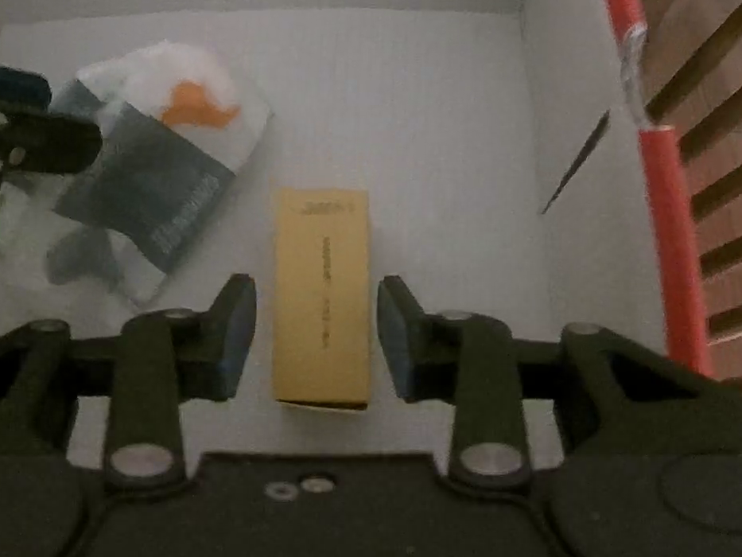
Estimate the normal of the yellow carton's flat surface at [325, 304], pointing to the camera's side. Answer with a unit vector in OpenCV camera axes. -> x=0.00, y=-0.24, z=-0.97
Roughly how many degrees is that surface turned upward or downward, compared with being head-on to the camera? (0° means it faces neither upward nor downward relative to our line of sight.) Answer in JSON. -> {"direction": "up", "degrees": 12}
